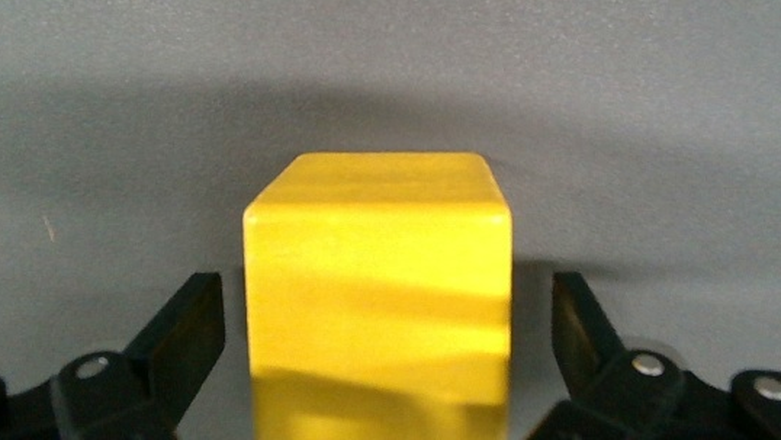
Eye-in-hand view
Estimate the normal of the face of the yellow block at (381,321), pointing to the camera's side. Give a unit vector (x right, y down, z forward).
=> [0.00, 0.31, -0.95]
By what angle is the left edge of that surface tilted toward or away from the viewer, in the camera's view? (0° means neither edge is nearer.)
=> Away from the viewer by 1 degree.
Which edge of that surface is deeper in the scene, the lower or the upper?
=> The lower edge.
